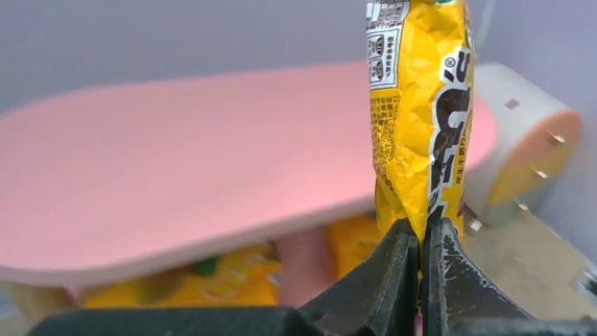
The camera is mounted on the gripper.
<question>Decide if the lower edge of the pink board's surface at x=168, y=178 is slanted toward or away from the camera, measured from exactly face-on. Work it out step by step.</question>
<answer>Normal (right, down, forward): (0.01, -0.73, -0.69)
Result: toward</answer>
